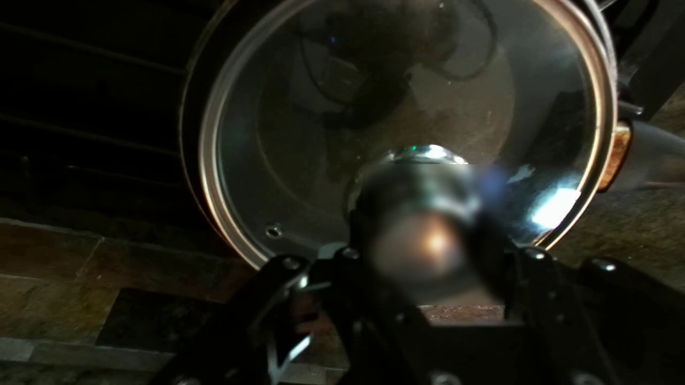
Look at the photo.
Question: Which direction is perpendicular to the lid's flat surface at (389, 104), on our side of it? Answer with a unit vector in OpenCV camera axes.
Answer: (0.07, 0.56, -0.83)

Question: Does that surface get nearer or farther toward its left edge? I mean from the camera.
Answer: nearer

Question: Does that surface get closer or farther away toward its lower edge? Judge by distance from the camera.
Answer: farther away

